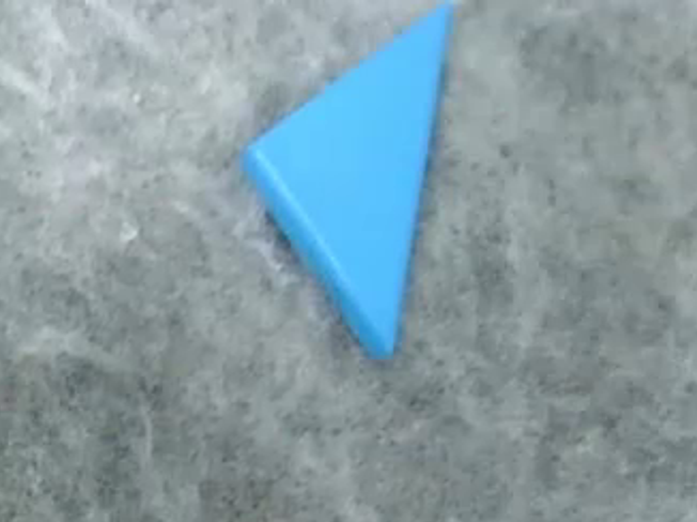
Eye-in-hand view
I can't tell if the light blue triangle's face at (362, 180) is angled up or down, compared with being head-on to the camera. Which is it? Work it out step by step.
Normal (right, down, forward): [0.26, -0.19, -0.94]
Result: up
